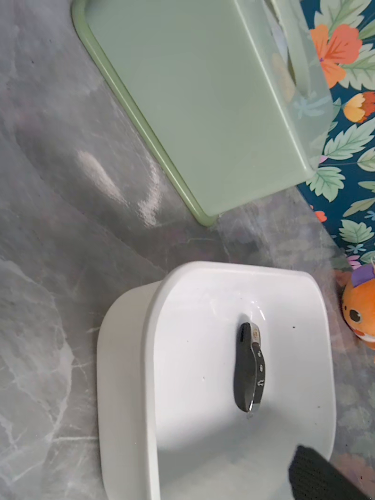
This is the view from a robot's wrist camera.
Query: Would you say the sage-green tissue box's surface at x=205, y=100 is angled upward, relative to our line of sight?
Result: No.
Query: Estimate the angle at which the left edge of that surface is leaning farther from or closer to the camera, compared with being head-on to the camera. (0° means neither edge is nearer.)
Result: Farther from the camera by 19 deg.
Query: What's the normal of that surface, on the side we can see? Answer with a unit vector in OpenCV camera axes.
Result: (-0.34, 0.66, -0.67)
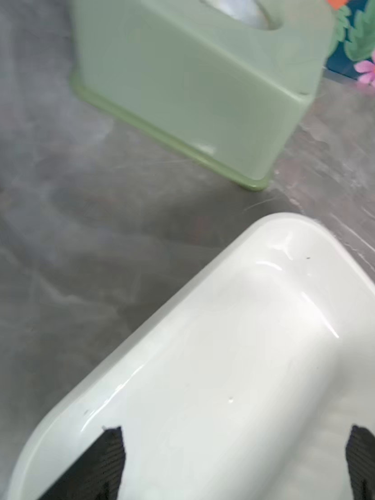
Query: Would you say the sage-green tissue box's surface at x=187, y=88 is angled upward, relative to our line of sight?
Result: No.
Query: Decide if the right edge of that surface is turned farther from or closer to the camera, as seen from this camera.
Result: Closer to the camera.
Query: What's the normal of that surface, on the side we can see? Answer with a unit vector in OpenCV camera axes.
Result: (-0.35, 0.84, -0.41)
